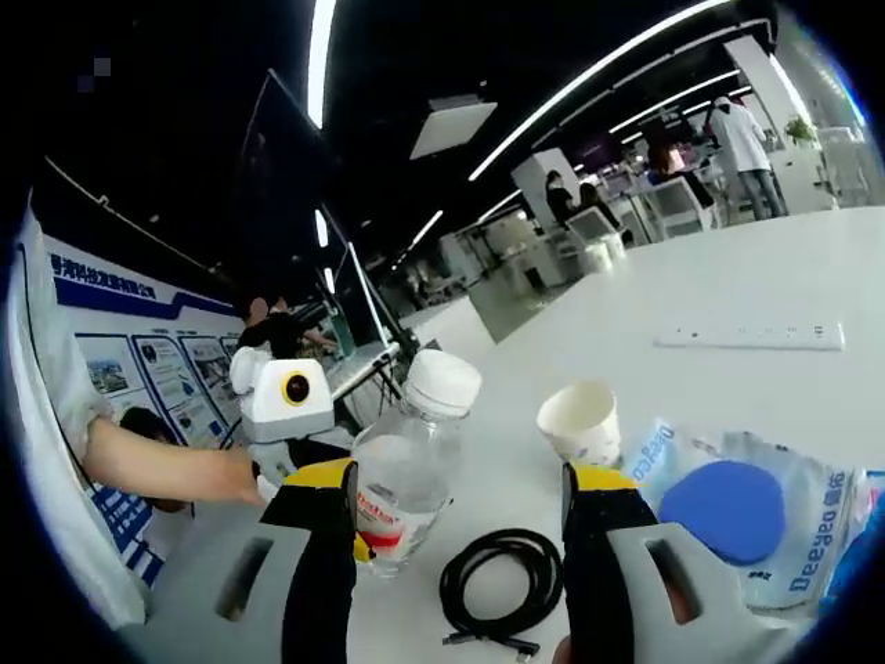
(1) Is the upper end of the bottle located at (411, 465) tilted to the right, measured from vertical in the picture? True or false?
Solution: true
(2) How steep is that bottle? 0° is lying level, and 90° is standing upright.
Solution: 38 deg
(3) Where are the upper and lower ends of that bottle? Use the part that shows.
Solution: (449, 354) and (374, 574)
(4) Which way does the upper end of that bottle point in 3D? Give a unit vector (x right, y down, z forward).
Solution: [0.33, -0.94, 0.07]
